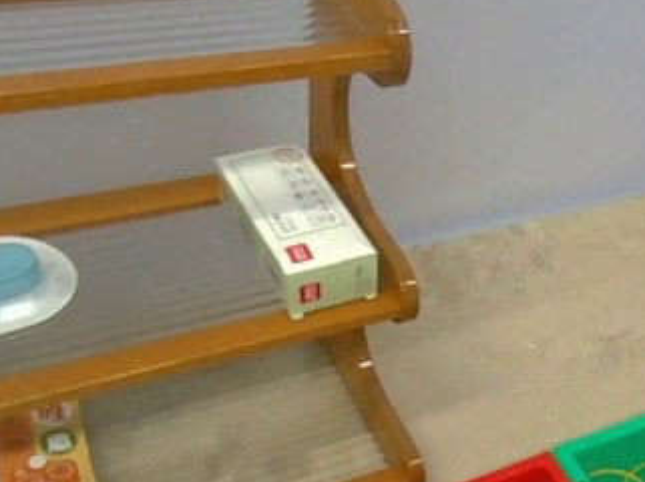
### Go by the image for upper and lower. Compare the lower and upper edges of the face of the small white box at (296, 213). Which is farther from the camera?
the upper edge

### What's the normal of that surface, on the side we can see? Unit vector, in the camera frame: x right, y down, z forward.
[0.00, -0.76, -0.65]

